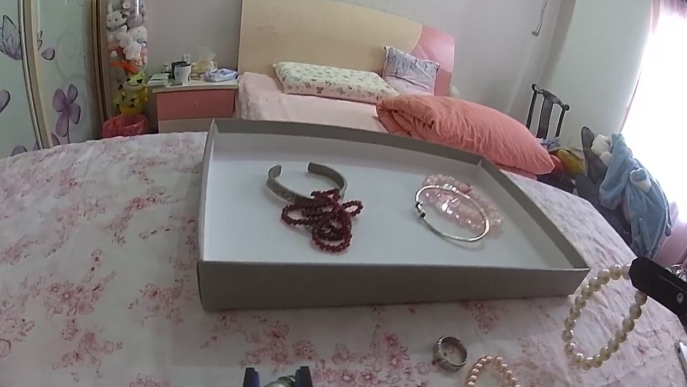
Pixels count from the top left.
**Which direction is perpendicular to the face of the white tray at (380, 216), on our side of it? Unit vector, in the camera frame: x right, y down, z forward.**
(0.23, -0.83, -0.50)

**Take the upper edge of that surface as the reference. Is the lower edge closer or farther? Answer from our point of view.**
closer

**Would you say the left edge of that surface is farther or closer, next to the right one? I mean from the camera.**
closer

